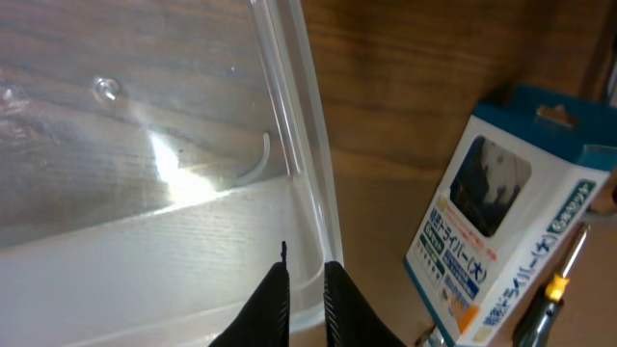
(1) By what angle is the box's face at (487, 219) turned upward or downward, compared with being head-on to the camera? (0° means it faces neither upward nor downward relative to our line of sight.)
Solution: upward by 12 degrees
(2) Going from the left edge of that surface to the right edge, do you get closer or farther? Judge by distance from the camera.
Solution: closer
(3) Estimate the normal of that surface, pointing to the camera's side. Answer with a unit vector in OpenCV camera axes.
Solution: x=-0.96, y=-0.20, z=-0.20
